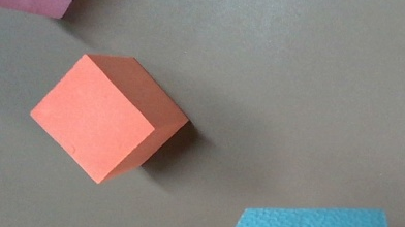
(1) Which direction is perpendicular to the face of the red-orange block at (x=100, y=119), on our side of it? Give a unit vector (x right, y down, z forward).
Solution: (-0.33, 0.08, -0.94)
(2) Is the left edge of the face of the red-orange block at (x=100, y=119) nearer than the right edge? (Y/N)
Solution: N
